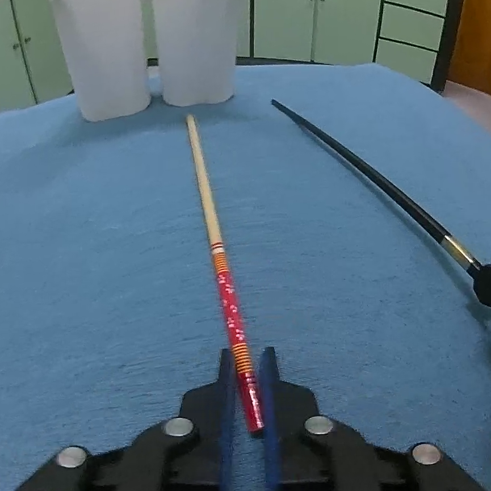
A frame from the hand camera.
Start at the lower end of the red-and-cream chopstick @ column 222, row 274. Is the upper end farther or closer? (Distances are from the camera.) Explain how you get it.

Ends: upper column 189, row 115; lower column 259, row 432
Axis, lower to upper (right, down, forward): [-0.21, -0.71, 0.67]
Result: Farther.

